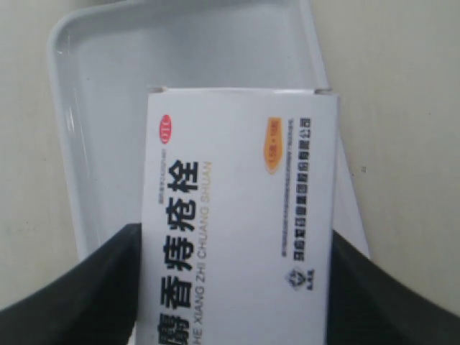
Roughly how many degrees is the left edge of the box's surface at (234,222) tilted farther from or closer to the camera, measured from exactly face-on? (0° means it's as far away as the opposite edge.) farther by 11 deg
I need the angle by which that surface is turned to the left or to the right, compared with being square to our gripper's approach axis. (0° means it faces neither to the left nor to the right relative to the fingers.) left by 13 deg
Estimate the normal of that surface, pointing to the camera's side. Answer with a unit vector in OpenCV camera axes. [-0.20, -0.02, -0.98]
